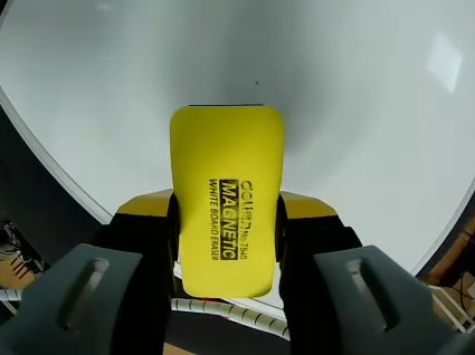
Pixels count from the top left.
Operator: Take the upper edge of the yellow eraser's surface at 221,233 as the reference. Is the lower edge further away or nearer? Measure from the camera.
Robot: further away
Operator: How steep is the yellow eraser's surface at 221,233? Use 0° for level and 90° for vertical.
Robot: 5 deg
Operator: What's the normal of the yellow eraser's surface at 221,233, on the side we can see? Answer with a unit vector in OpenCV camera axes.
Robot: x=0.03, y=0.29, z=-0.96
